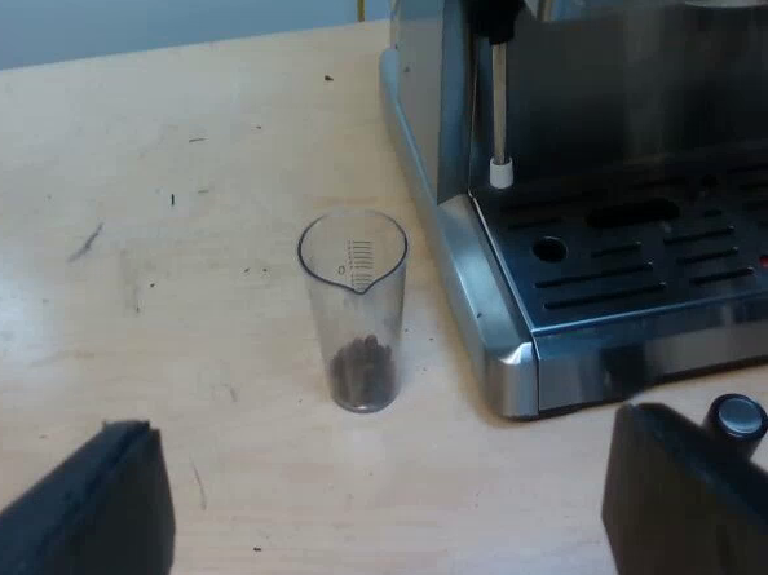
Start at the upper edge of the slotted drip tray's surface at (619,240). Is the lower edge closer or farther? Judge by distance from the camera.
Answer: Closer.
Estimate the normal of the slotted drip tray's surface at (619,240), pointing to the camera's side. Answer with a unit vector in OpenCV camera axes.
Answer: x=-0.02, y=-0.67, z=-0.74
